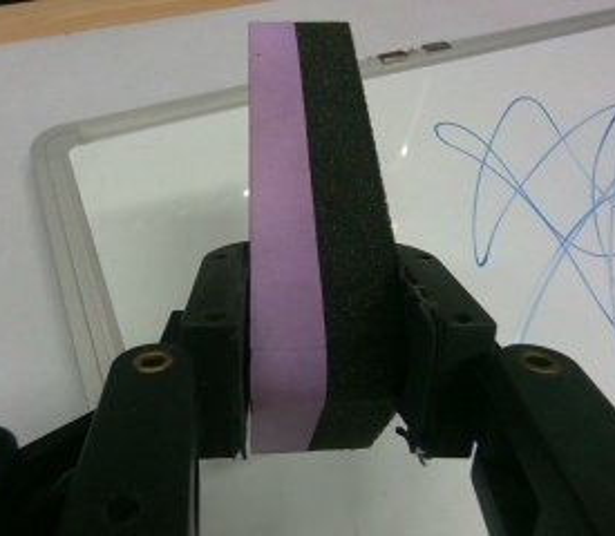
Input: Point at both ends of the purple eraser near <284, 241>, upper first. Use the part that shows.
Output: <277, 22> and <291, 451>
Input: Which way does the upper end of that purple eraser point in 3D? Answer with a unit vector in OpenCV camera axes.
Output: x=-0.05, y=-0.91, z=0.41
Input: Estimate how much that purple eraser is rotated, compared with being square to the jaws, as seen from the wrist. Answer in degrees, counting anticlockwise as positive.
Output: 1
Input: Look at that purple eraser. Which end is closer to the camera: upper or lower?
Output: lower
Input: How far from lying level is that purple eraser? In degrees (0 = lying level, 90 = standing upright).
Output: 11°
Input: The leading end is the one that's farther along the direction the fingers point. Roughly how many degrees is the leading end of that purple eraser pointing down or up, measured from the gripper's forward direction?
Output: up by 48°
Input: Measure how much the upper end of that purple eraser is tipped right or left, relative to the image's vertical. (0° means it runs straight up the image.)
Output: left by 2°
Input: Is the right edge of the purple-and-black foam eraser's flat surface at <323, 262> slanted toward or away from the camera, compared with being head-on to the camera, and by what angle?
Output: away by 9°
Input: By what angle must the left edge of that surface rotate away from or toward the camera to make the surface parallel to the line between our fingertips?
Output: turn it away from the camera by 3°
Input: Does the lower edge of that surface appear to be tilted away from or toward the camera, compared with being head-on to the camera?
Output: toward
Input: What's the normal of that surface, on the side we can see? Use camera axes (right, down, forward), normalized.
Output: x=0.11, y=-0.41, z=-0.90
